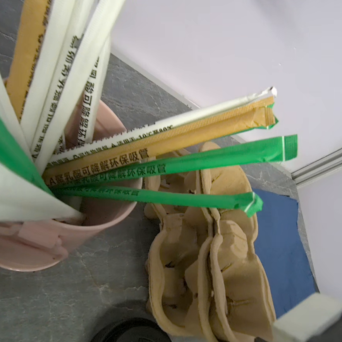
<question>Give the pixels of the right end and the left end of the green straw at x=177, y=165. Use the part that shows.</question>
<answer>x=297, y=146 and x=56, y=184</answer>
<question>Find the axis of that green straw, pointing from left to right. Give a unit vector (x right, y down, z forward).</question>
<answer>(0.94, -0.13, -0.33)</answer>
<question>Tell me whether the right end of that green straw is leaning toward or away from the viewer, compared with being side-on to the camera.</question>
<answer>toward the viewer</answer>
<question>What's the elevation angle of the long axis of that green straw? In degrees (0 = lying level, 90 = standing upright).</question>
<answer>59 degrees</answer>
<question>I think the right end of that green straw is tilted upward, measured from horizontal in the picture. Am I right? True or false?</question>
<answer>true</answer>
